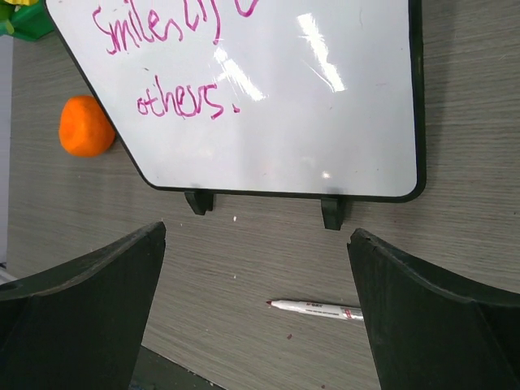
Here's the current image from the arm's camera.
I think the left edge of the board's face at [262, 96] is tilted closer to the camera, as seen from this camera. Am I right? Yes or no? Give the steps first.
Normal (right, down, forward): (-0.45, 0.60, -0.65)
Result: no
